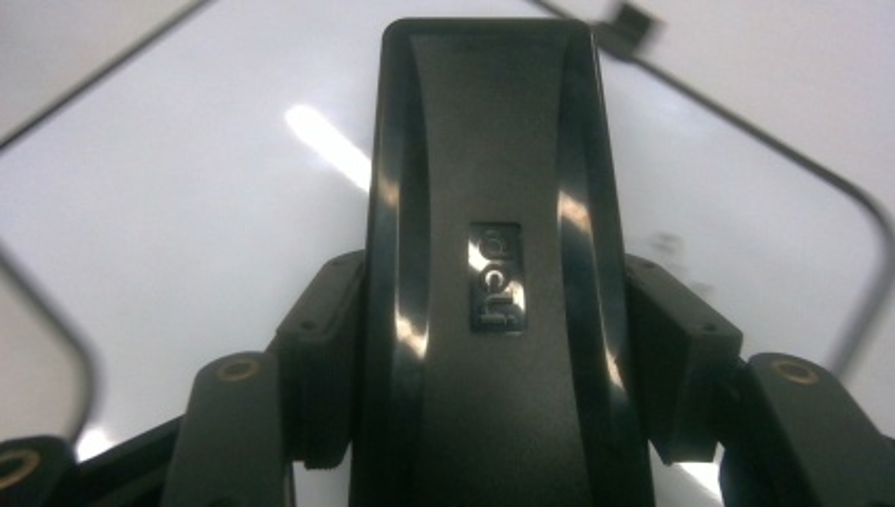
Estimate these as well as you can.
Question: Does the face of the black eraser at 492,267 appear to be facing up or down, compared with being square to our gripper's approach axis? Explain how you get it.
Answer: Normal (right, down, forward): (-0.03, -0.25, -0.97)
Fingers: (-0.01, -0.31, 0.95)
Result: up

